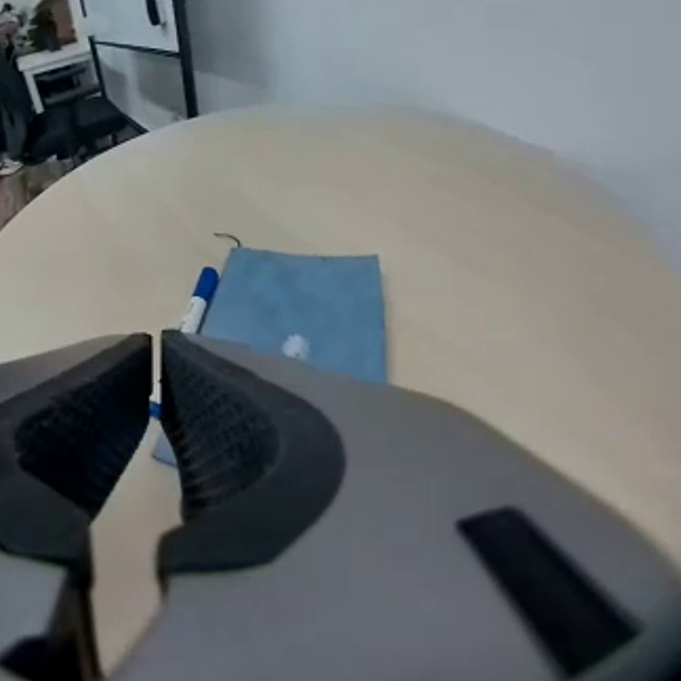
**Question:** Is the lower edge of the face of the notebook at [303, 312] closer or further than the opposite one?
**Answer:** Closer.

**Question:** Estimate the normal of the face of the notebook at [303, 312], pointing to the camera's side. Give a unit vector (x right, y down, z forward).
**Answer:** (0.18, -0.51, -0.84)

